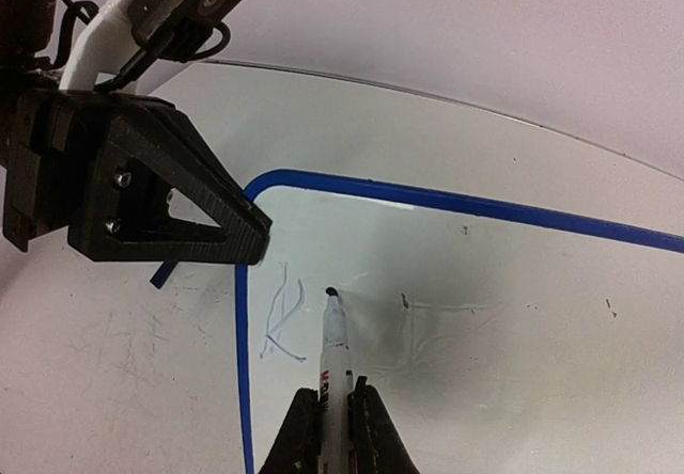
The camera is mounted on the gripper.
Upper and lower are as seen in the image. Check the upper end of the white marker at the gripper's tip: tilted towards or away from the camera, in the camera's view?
away
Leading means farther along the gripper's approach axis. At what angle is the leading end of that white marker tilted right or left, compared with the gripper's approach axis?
0°
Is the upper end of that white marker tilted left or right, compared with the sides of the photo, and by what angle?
0°
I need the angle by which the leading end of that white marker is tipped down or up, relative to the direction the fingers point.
down by 8°
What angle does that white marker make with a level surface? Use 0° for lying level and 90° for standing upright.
29°
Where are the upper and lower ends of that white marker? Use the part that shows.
(x=335, y=287) and (x=335, y=473)
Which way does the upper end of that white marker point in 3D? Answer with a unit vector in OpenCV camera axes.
x=-0.02, y=-0.37, z=0.93
